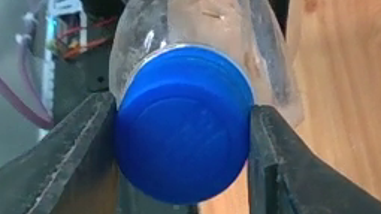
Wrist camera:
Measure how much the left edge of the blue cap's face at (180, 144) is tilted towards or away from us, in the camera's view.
6° away
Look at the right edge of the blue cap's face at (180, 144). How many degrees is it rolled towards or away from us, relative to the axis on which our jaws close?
2° towards
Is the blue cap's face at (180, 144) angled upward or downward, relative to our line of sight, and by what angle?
20° down
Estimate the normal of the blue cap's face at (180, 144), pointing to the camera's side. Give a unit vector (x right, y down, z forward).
x=-0.08, y=0.28, z=-0.96
